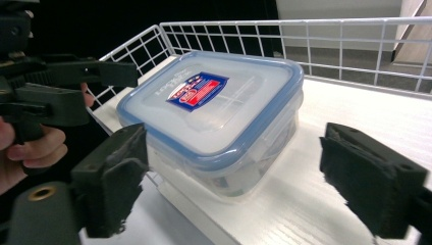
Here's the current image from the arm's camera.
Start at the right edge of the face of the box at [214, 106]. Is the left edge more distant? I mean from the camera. yes
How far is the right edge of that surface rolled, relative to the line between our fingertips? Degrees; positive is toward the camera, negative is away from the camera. 17
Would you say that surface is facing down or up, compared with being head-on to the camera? up
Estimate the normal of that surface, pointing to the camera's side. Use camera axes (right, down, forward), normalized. [-0.29, -0.70, -0.65]
